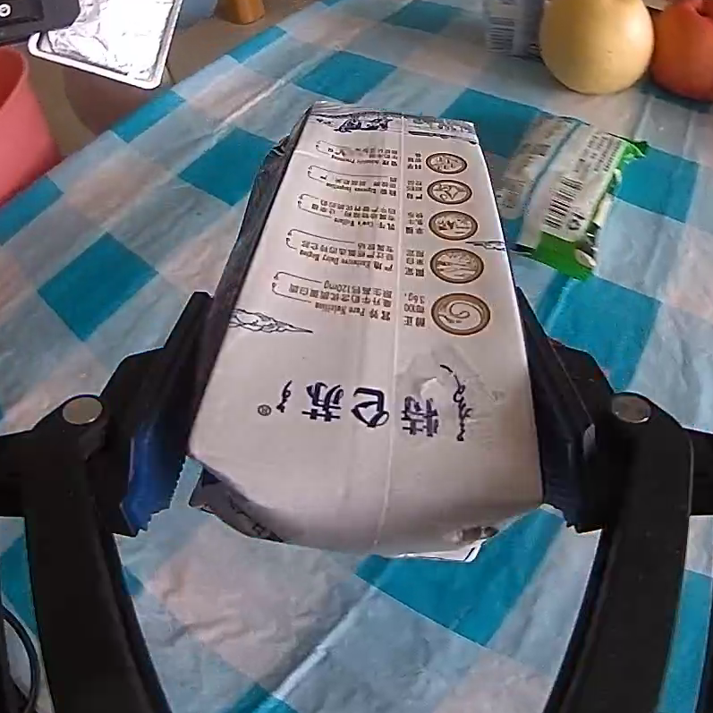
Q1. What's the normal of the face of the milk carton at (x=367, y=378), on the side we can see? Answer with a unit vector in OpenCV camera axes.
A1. x=0.02, y=-0.46, z=-0.89

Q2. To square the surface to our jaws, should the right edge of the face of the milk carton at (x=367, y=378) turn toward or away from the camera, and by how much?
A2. Turn it toward the camera by 1°

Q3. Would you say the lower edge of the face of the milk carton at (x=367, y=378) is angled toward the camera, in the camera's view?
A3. Yes

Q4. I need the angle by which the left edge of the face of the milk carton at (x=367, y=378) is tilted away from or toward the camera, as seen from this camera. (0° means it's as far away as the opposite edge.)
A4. Toward the camera by 2°

